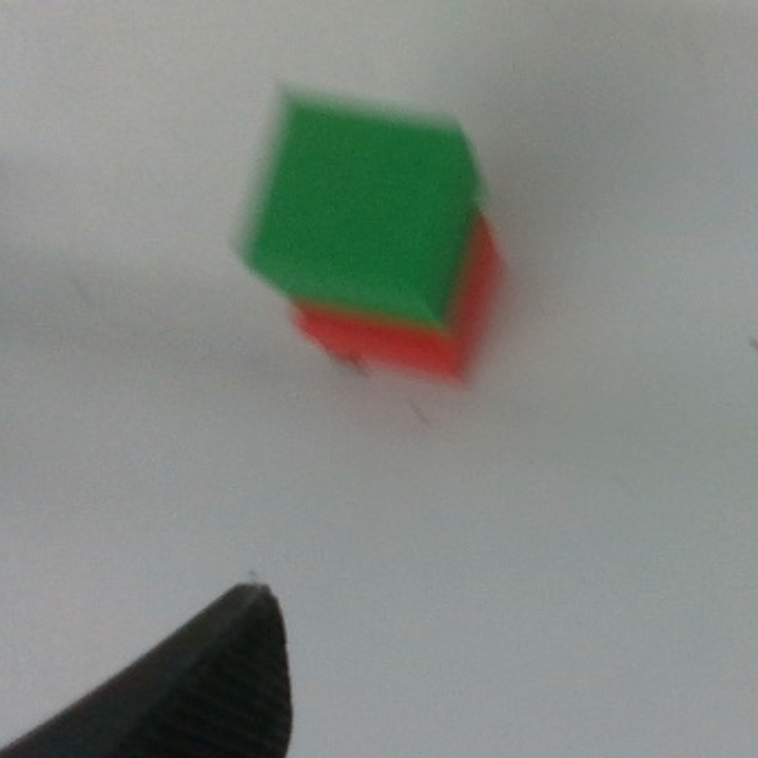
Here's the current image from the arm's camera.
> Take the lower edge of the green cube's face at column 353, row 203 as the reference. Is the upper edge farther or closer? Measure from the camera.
Farther
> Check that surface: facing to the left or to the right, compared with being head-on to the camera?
To the left
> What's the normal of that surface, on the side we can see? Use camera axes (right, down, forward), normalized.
[-0.16, -0.25, -0.96]
